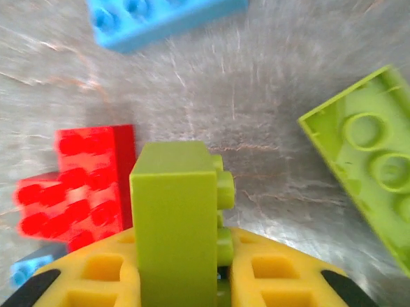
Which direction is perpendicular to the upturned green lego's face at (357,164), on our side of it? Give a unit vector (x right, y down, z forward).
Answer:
x=-0.25, y=0.16, z=-0.96
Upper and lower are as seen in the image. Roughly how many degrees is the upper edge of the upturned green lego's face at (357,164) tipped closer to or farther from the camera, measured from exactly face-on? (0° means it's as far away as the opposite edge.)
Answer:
closer to the camera by 12 deg
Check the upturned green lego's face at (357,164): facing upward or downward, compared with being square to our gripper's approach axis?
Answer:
upward
